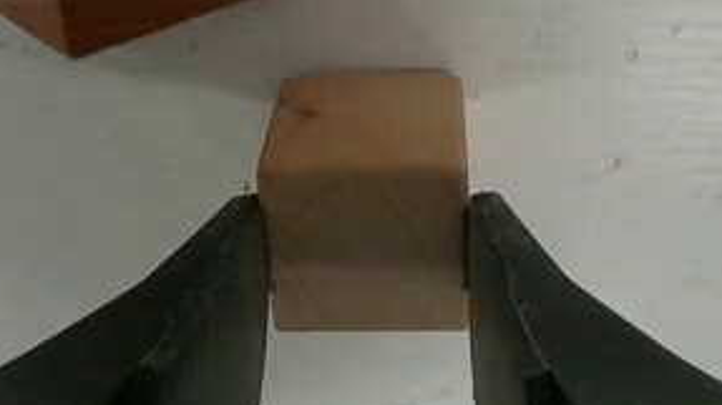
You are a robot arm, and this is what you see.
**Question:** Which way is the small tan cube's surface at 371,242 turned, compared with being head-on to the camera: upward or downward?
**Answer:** Downward

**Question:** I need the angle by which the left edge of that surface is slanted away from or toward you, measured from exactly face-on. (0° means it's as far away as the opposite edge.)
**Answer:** Away from me by 6°

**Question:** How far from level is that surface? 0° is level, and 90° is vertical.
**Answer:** 6°

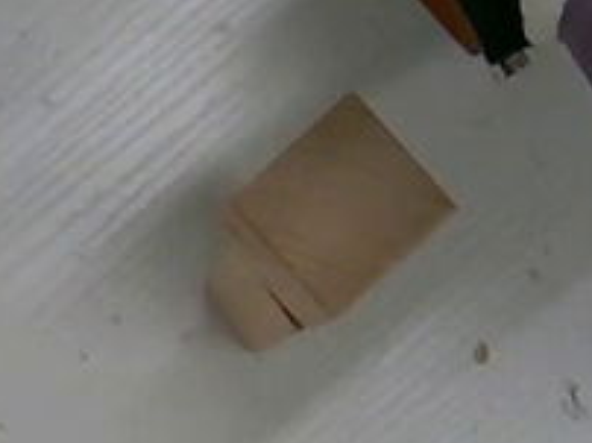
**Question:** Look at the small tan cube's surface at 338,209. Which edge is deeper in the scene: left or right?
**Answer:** The right edge

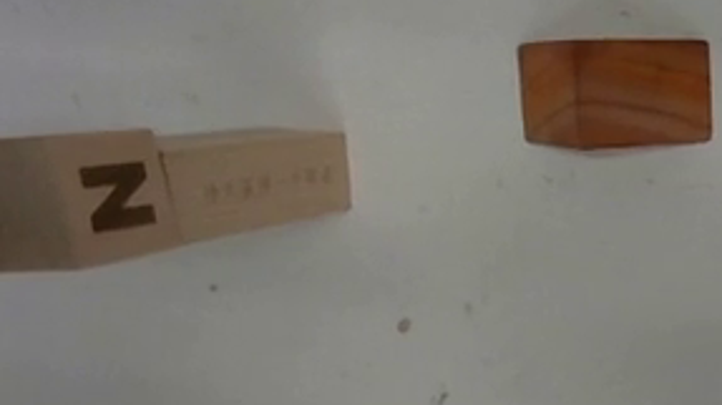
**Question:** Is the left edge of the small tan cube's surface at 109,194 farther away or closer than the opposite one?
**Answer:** Closer

